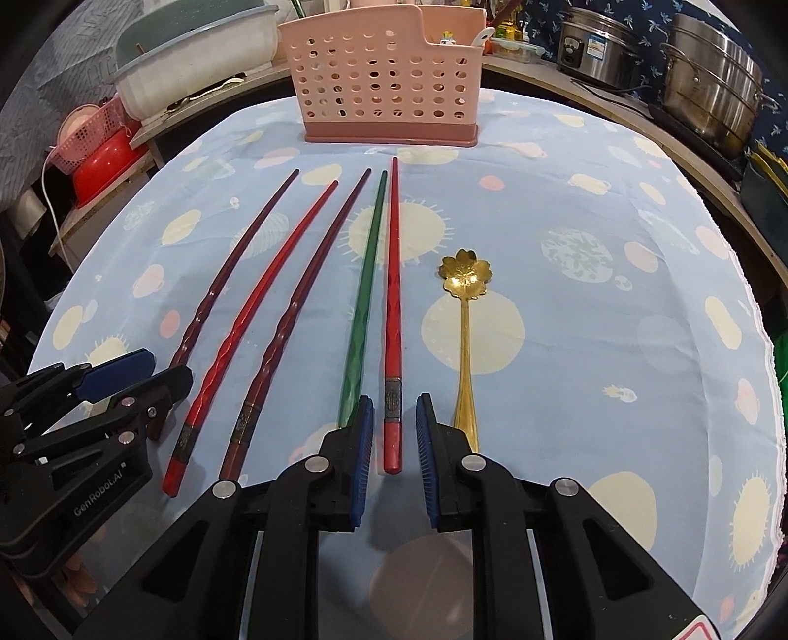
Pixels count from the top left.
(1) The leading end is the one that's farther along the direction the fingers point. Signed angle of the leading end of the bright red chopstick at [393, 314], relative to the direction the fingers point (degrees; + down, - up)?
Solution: -44
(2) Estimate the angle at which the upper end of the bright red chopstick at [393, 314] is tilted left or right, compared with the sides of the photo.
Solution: 1° right.
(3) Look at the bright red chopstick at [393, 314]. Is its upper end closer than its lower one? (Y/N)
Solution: N
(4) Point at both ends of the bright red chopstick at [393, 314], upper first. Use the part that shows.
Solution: [395, 156] and [391, 473]
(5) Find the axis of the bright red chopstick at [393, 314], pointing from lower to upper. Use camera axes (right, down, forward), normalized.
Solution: (0.01, -0.83, 0.56)
